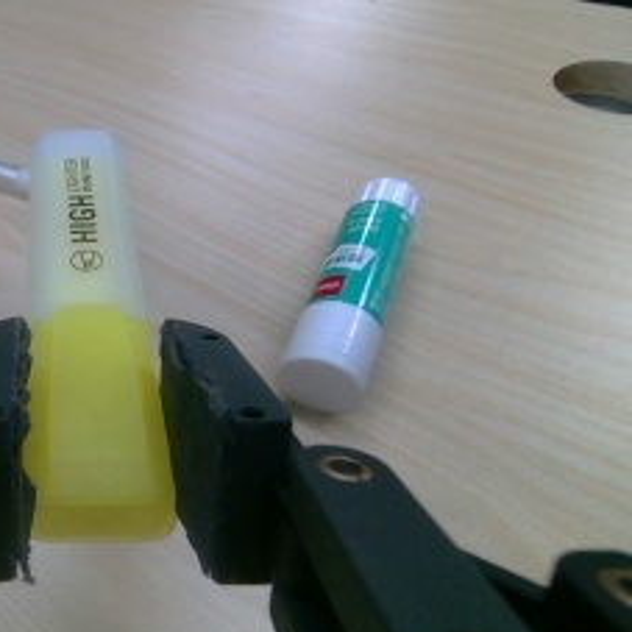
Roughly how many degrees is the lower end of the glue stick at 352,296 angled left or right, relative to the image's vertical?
19 deg left
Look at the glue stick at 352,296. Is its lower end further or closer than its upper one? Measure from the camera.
closer
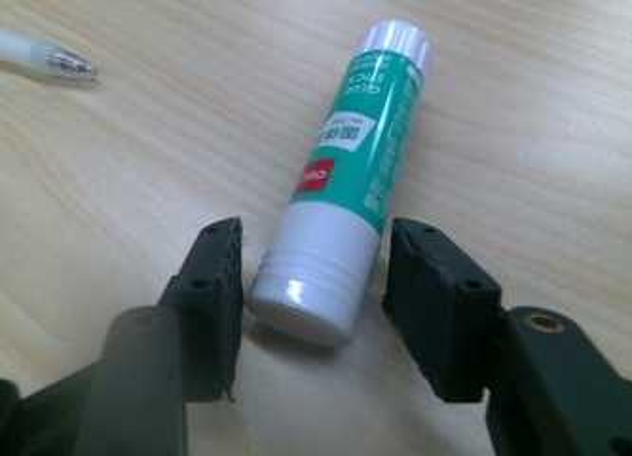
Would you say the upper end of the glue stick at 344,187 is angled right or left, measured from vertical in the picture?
right
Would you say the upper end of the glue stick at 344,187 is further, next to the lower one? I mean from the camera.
yes
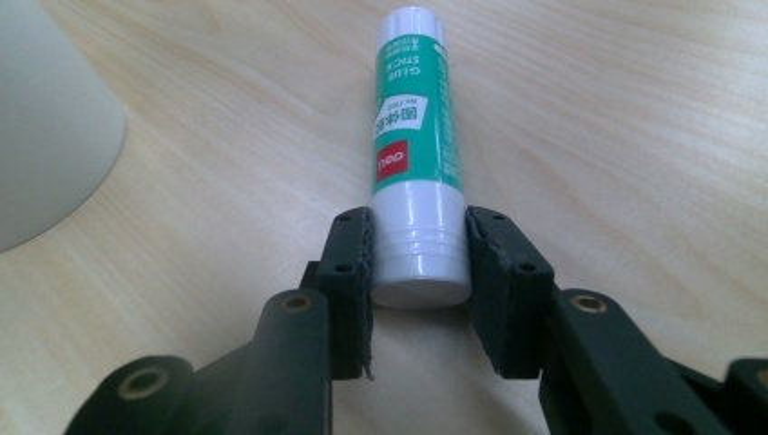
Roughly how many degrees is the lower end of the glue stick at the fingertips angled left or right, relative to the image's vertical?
3 deg right
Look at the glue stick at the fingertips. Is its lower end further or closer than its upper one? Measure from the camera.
closer
